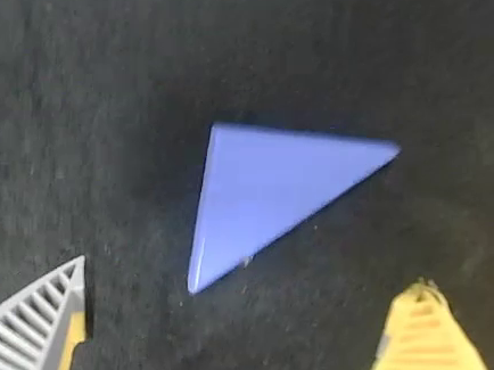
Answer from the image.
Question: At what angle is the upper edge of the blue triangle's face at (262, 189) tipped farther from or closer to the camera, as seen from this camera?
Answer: Closer by 6°

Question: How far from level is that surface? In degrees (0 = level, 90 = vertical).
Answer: 8°

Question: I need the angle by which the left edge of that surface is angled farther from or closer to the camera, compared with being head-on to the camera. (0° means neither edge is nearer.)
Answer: Closer by 11°

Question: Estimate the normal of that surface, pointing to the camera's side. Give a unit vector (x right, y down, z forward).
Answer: (0.16, 0.09, -0.98)

